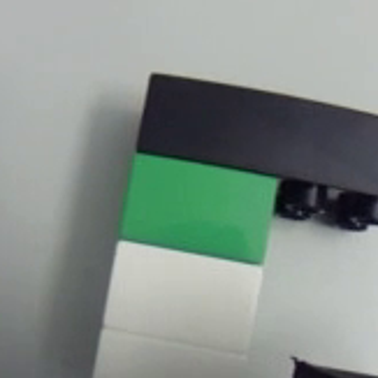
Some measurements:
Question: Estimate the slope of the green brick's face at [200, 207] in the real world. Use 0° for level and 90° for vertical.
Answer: 2 degrees

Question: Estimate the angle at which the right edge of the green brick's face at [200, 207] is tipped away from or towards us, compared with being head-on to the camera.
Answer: 1 degree away from us

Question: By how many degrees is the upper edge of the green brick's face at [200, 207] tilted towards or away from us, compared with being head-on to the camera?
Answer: 7 degrees away from us

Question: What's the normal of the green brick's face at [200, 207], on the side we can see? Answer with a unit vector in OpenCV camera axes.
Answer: x=0.00, y=-0.15, z=-0.99

